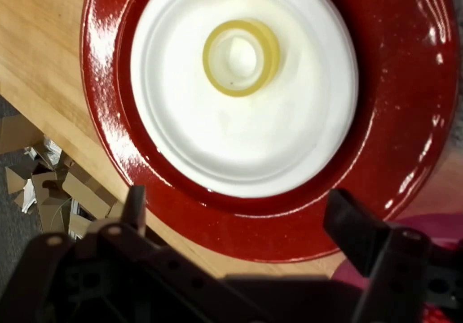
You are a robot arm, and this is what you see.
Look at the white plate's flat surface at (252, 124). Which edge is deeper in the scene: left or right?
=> left
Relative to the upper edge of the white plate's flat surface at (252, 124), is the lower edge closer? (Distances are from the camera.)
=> no
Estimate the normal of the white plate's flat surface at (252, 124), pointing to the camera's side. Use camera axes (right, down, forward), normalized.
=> (-0.51, 0.36, -0.78)
